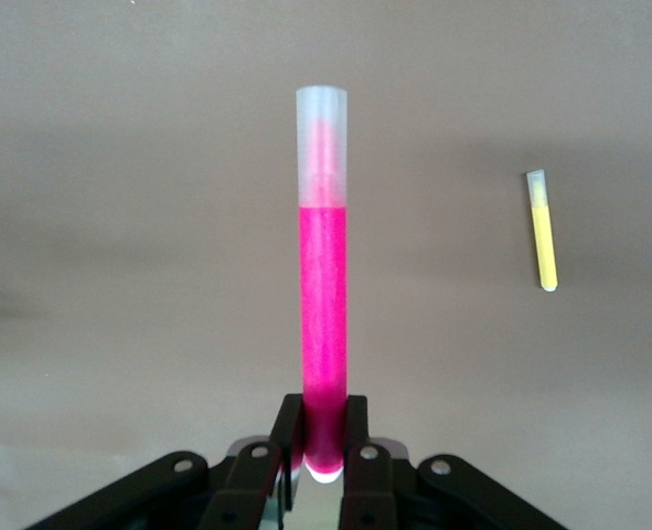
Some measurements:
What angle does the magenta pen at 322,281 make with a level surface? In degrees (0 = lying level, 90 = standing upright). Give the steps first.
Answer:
Ends: lower 324,482; upper 321,86
Axis, upper to lower (right, down, forward): (0.01, 0.99, 0.15)
Up: (-0.12, 0.42, -0.90)
Result: 16°
